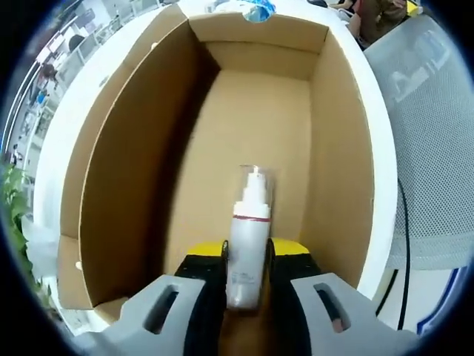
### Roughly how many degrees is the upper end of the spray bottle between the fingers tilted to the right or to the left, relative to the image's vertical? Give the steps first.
Ends: upper (256, 165); lower (240, 310)
Result: 7° right

